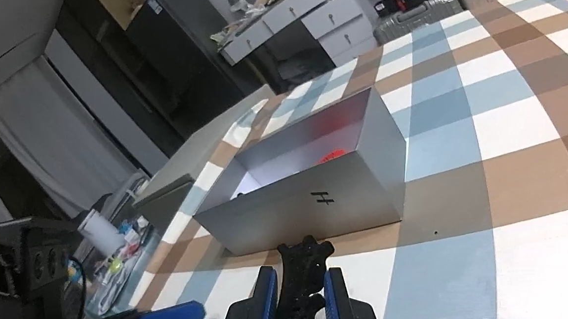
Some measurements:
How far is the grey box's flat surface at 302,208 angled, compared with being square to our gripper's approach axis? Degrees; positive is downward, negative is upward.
31
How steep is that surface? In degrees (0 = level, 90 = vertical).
89°
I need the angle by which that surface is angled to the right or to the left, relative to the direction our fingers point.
Left by 19°
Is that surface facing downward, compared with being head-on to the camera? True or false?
True
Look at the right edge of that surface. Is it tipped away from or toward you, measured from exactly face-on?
Toward
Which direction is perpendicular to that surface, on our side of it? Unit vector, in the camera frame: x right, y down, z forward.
x=-0.33, y=0.60, z=-0.73
